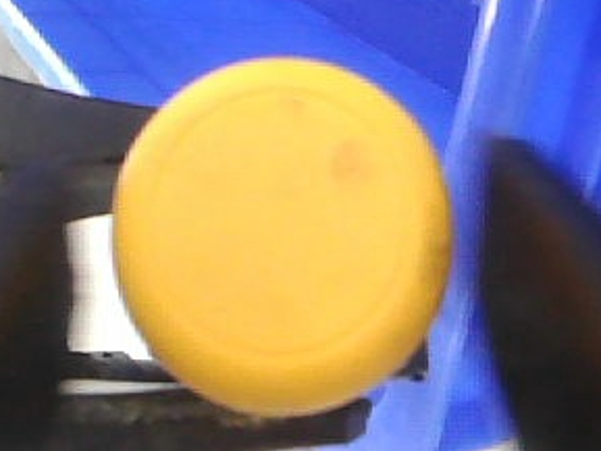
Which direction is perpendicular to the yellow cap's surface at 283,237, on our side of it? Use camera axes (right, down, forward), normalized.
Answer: x=0.06, y=-0.11, z=-0.99
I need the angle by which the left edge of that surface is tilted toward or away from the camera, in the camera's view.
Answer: toward by 3°
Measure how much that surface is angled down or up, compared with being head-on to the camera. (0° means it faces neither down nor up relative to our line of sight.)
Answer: up by 6°
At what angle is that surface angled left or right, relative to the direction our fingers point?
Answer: right by 3°
